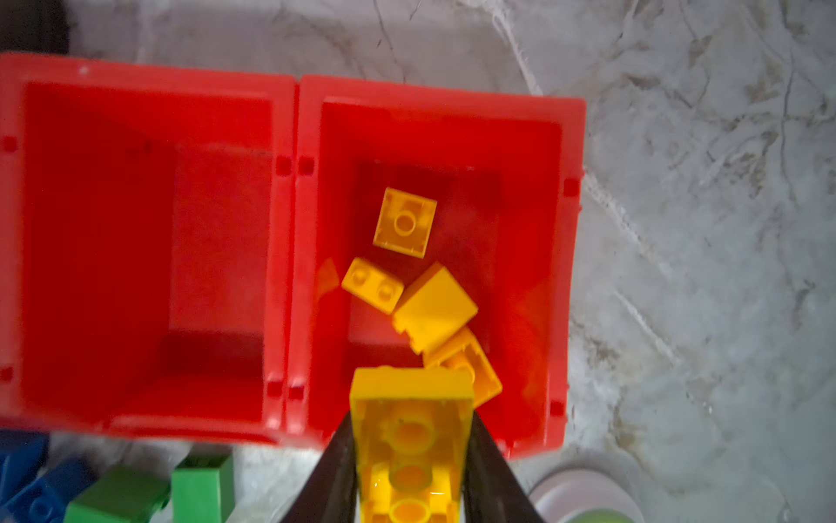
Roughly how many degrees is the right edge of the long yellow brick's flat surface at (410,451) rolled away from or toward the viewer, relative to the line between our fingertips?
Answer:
0°
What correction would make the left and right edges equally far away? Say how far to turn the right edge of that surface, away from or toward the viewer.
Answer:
0°
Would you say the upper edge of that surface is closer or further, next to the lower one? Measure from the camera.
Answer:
closer
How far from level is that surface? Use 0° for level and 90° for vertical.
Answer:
11°
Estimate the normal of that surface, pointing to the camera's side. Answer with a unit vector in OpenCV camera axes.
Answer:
x=0.03, y=0.23, z=-0.97
